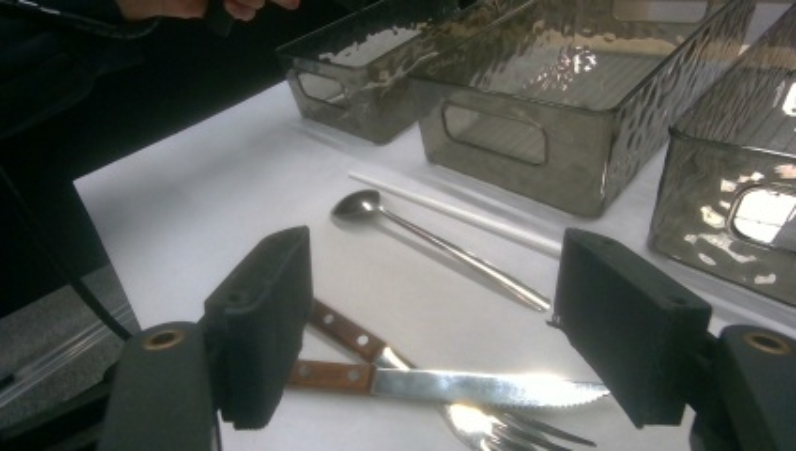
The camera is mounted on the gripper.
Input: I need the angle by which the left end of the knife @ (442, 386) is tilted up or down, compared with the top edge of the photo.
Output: 4° up
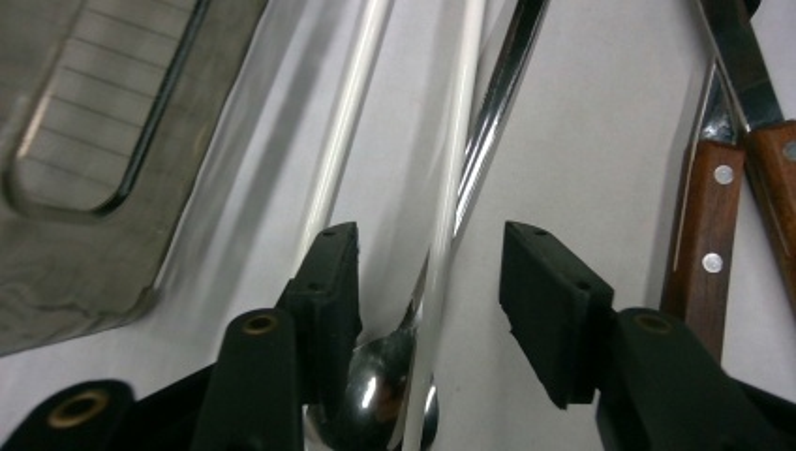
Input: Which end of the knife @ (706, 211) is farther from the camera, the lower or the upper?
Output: the upper end
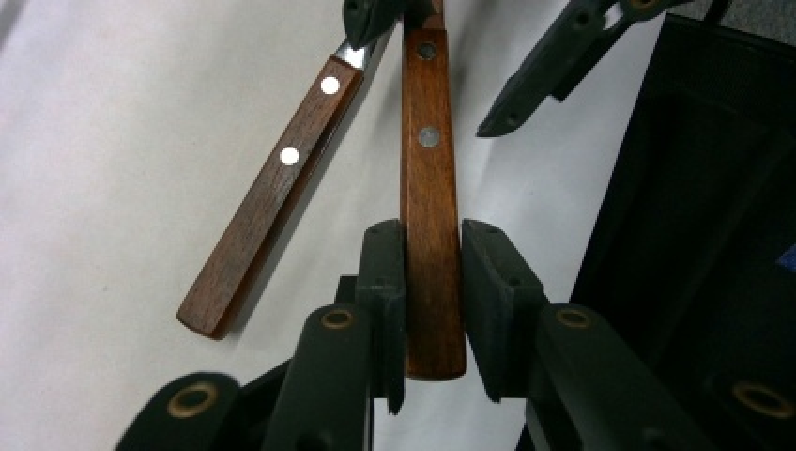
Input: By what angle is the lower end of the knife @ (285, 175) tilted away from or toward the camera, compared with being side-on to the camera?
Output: 5° toward the camera
